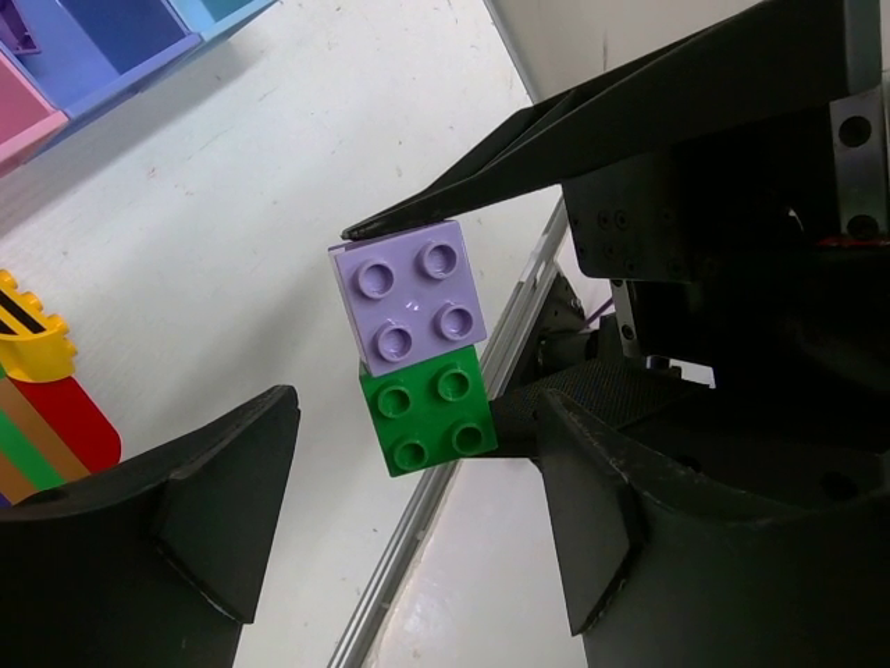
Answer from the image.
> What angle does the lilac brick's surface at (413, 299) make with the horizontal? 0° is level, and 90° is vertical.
40°
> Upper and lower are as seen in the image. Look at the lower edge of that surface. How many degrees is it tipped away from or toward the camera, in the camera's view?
11° away
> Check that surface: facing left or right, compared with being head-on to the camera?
right
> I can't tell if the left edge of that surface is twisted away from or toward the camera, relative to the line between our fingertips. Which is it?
toward
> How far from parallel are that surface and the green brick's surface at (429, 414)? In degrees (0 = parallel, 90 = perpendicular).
6°
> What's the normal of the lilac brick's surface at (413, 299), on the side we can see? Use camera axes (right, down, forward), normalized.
(0.21, 0.24, -0.95)
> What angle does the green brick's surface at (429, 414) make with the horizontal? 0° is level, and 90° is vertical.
45°
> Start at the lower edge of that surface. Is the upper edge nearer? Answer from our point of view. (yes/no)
yes
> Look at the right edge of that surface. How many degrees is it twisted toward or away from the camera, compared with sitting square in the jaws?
7° away
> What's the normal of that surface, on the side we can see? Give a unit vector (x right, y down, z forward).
(0.12, 0.29, -0.95)
